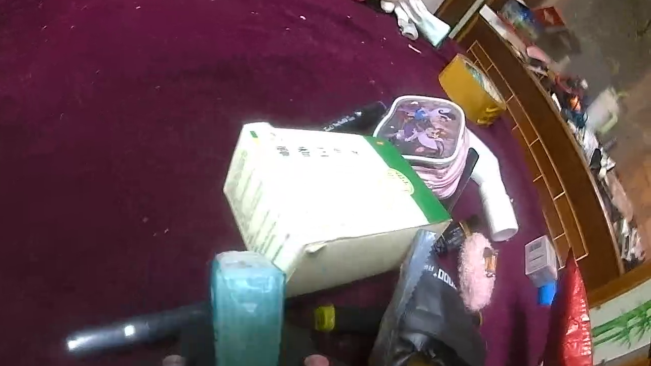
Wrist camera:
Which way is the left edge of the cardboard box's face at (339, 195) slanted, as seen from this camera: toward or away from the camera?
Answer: Toward the camera.
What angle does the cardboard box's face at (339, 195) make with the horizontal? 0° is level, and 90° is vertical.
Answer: 10°.
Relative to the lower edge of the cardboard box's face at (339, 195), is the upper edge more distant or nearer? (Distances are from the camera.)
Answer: More distant.
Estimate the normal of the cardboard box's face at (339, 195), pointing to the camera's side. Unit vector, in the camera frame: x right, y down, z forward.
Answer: (0.40, -0.65, -0.65)
